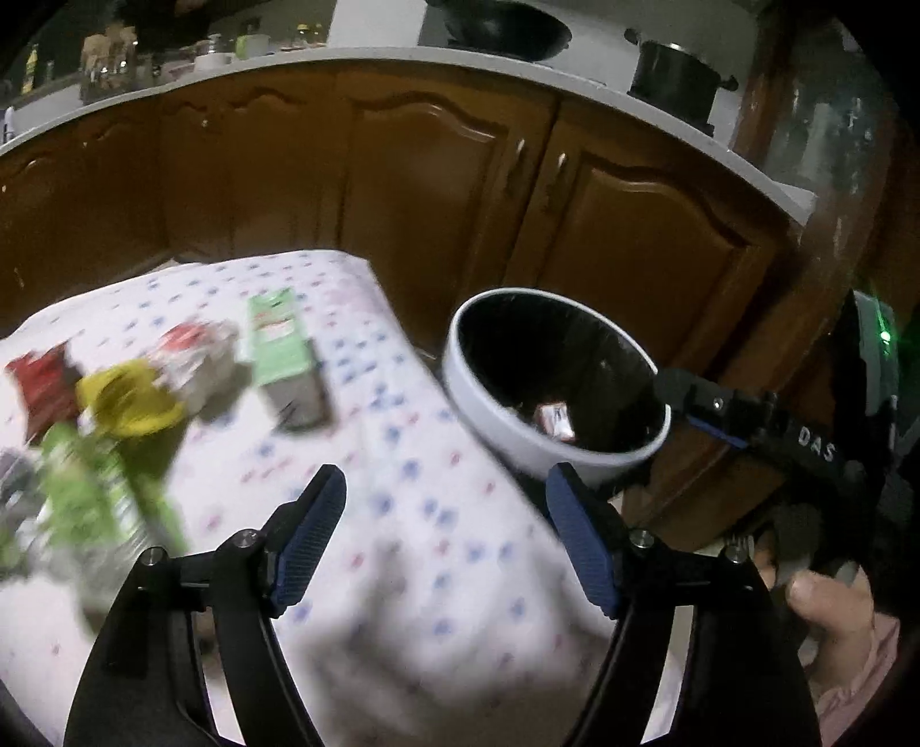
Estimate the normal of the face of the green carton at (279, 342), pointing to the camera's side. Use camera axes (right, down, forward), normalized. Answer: x=0.19, y=-0.67, z=-0.71
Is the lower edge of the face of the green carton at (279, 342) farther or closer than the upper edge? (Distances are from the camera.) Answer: Closer
